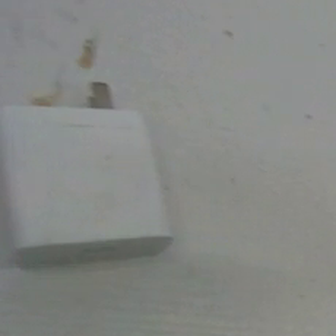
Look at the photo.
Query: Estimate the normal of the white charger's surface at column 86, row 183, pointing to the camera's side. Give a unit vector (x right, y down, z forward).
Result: x=0.18, y=-0.37, z=-0.91
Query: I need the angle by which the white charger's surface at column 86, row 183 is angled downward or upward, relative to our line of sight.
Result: Up by 21 deg.
